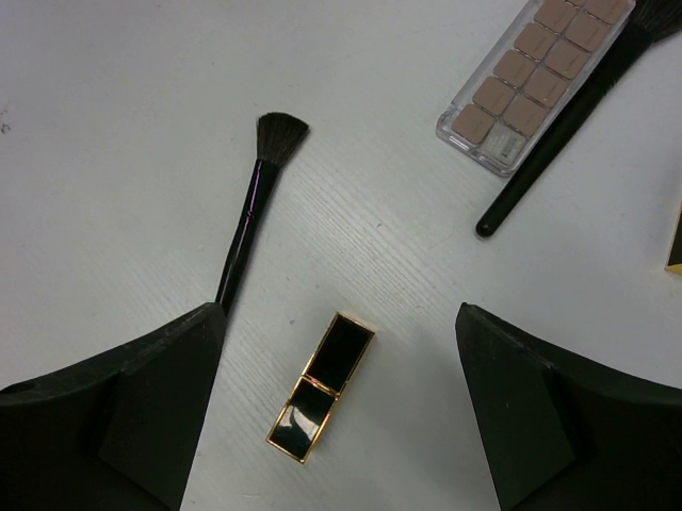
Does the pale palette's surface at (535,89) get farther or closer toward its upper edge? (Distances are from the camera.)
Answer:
Farther.
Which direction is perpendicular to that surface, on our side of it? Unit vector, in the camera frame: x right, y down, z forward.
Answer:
[-0.09, -0.16, -0.98]
